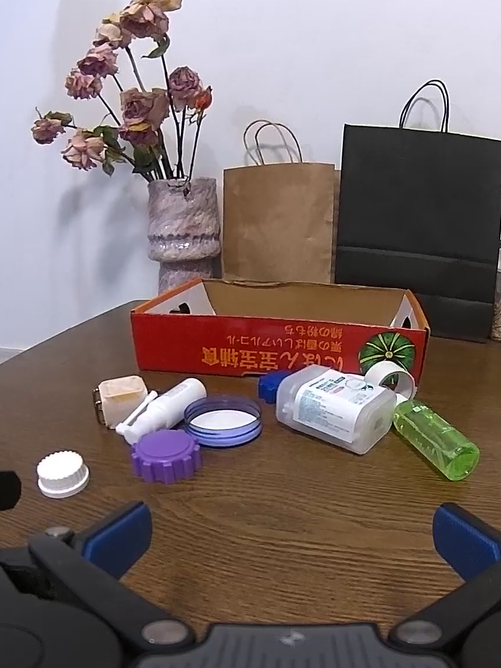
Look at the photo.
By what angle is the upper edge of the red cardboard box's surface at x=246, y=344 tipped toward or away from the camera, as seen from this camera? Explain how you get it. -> Normal (right, down, forward): [-0.25, 0.34, -0.91]
Result: Toward by 22°.
